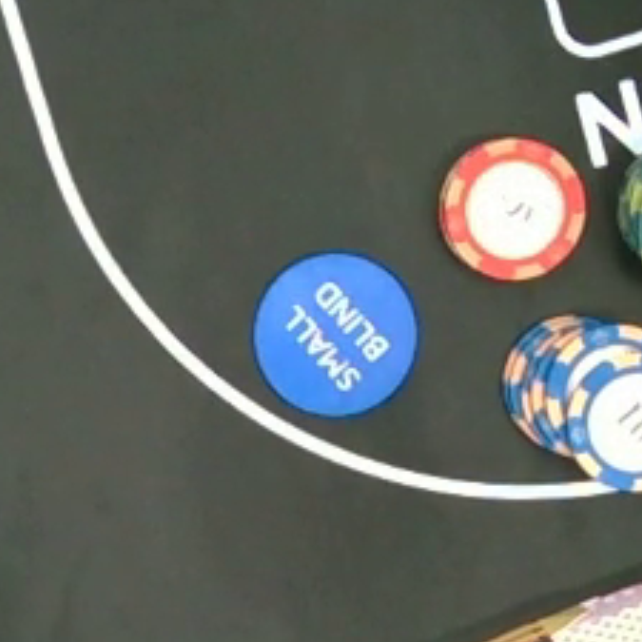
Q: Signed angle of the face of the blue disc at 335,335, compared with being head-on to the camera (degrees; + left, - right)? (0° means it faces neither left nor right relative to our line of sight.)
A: -2
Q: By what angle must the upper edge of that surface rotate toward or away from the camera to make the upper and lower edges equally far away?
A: turn it 1 deg away from the camera
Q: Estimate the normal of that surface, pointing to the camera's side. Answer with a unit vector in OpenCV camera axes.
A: (0.03, 0.01, -1.00)
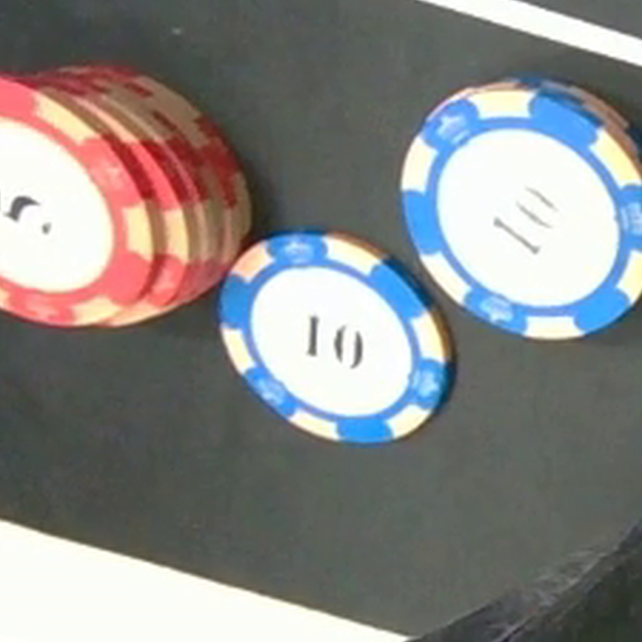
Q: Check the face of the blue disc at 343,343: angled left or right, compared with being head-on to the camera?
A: left
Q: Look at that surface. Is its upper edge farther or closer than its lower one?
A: closer
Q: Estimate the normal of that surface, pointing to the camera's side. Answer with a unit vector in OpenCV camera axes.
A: (-0.50, 0.40, -0.77)
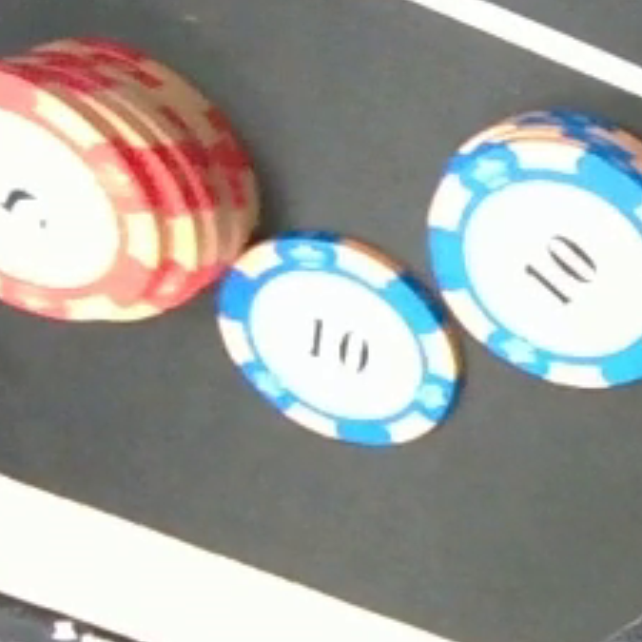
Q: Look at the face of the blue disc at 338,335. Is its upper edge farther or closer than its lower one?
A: closer
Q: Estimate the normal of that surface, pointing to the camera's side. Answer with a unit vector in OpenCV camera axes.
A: (-0.48, 0.50, -0.72)
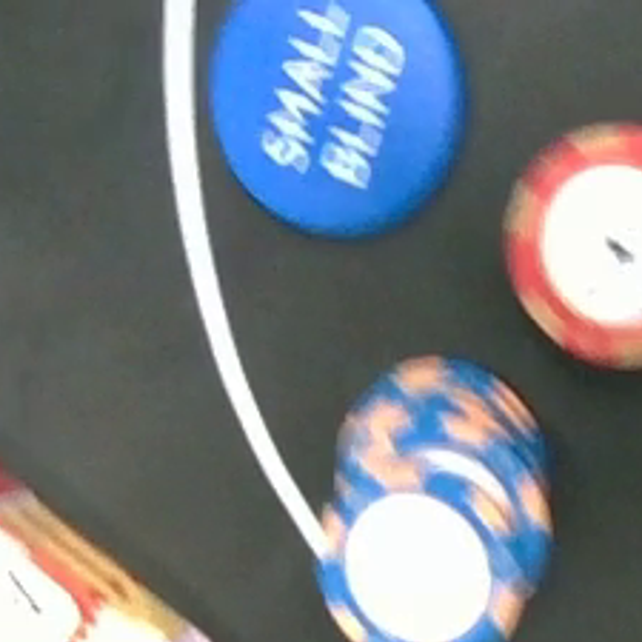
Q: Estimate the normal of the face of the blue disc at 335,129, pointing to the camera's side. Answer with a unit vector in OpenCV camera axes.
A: (-0.32, 0.00, -0.95)
